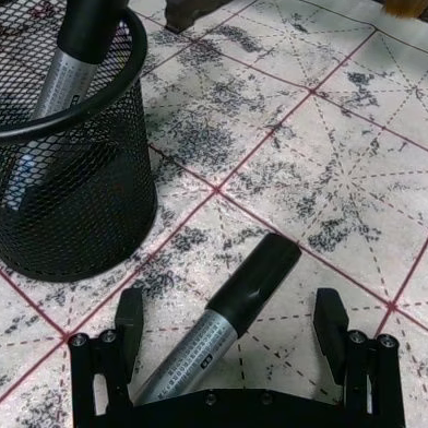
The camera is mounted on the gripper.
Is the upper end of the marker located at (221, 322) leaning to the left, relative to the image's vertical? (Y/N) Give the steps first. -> Ends: upper (288, 239); lower (147, 415)
Result: N
